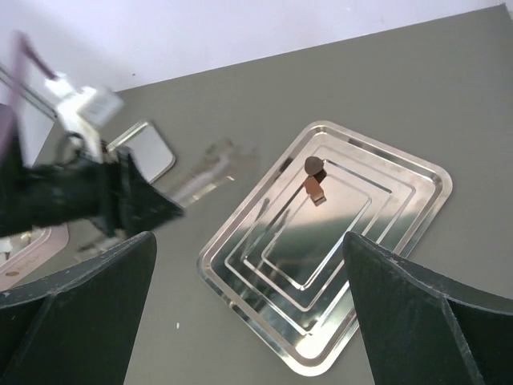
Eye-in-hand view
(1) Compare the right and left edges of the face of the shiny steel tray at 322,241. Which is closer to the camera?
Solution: Right
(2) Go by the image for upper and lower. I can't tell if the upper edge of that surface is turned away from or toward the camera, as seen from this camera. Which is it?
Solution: Away
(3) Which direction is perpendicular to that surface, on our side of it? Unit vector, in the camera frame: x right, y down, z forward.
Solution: (-0.33, -0.48, -0.81)
